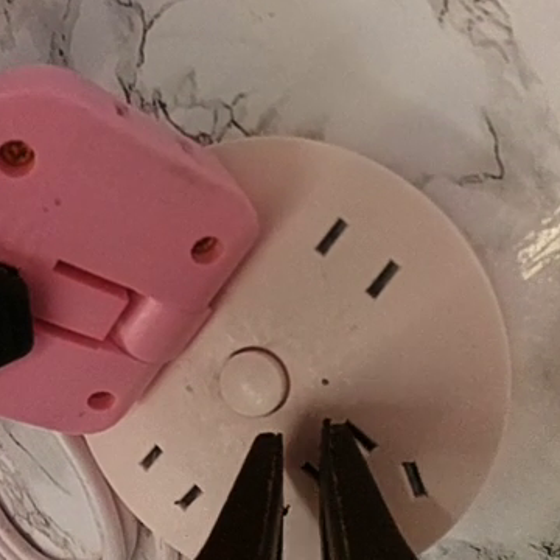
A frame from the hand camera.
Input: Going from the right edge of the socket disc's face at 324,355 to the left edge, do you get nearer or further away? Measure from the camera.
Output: Further away.
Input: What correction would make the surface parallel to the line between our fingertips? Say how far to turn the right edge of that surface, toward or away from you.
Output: Turn it away from me by 18°.
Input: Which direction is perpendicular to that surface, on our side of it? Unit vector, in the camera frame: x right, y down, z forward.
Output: [-0.32, 0.03, -0.95]
